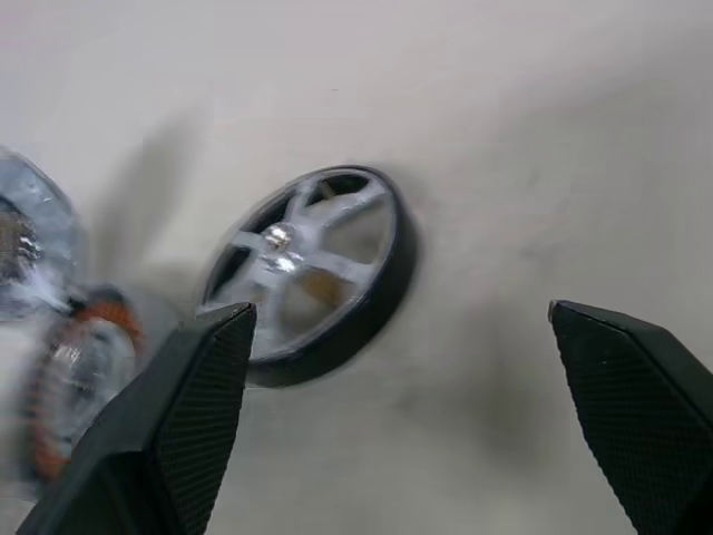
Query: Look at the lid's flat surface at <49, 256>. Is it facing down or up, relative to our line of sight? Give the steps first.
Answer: Normal (right, down, forward): (0.16, 0.25, -0.95)
Result: down
